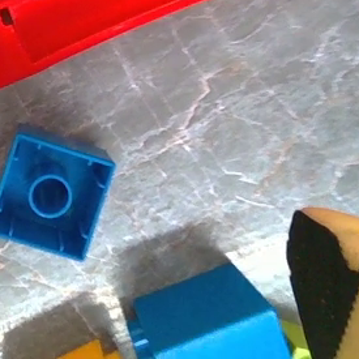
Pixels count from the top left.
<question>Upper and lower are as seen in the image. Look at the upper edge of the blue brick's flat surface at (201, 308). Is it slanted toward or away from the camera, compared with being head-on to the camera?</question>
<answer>Away.</answer>
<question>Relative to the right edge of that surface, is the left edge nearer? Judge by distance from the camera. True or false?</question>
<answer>False.</answer>
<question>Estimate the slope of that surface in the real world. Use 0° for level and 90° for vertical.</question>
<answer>89 degrees.</answer>
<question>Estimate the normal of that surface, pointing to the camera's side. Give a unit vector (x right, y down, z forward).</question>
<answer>[-0.28, -0.89, -0.34]</answer>
